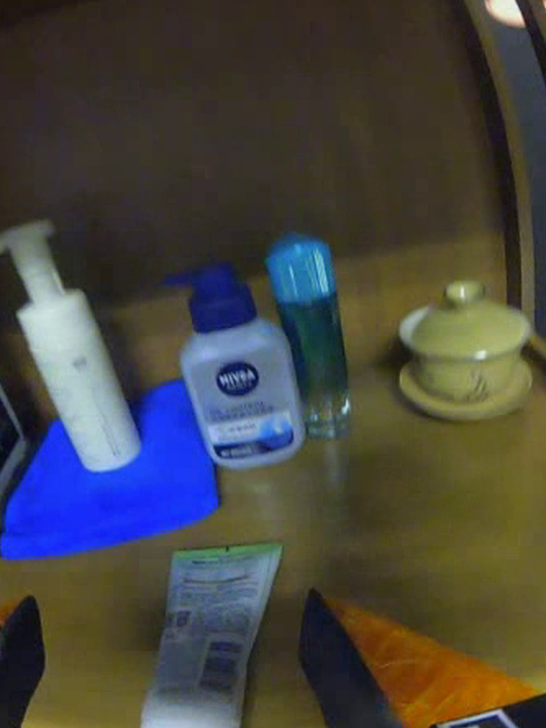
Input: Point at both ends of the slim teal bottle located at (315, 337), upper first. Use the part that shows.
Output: (291, 236) and (335, 439)
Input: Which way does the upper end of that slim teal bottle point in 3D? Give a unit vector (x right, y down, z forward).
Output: [-0.20, -0.80, -0.56]
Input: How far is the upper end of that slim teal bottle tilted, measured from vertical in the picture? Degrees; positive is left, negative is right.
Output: 12
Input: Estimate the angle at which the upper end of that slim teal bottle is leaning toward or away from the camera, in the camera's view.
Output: Toward the camera by 34°.
